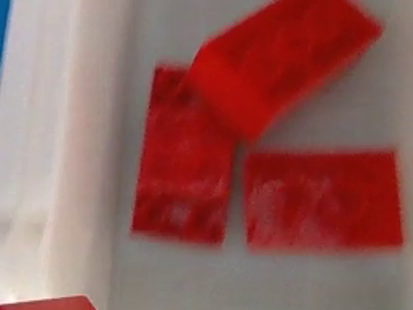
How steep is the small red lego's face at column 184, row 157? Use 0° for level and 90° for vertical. 2 deg.
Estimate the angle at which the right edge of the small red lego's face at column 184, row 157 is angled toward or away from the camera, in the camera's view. Toward the camera by 8 deg.
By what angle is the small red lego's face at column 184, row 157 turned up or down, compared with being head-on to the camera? Up by 13 deg.
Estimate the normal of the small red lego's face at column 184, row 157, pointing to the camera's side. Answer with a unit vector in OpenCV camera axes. x=-0.10, y=-0.22, z=-0.97
